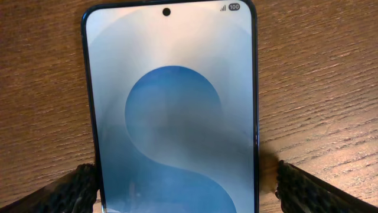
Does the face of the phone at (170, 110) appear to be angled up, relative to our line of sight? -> no
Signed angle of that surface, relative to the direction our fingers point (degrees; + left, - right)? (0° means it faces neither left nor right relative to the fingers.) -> 1
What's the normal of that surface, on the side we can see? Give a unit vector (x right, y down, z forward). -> [-0.01, 0.12, -0.99]
